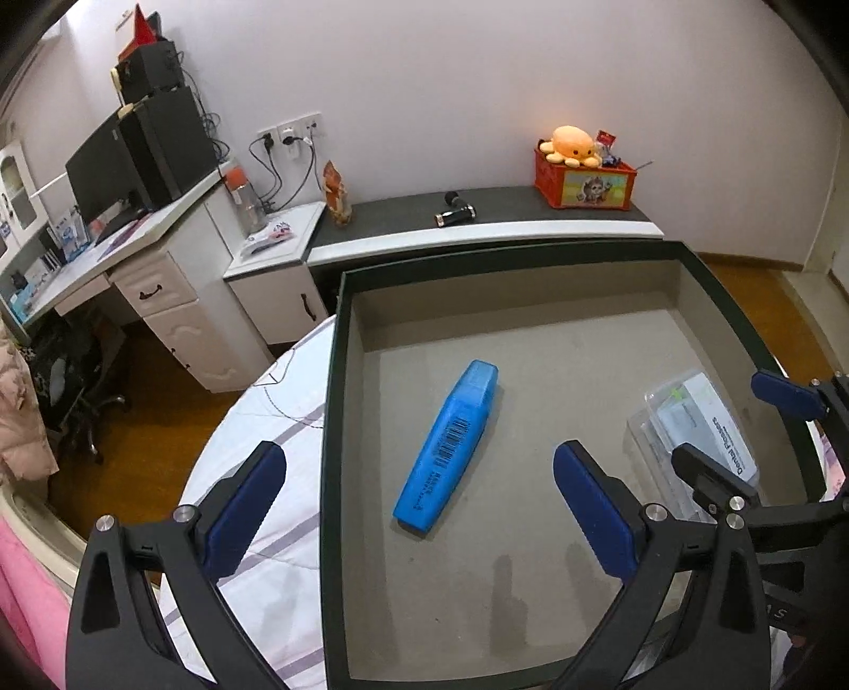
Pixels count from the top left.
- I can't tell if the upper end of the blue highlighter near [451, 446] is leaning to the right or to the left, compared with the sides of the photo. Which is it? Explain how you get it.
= Ends: upper [487, 362]; lower [411, 528]
Result: right
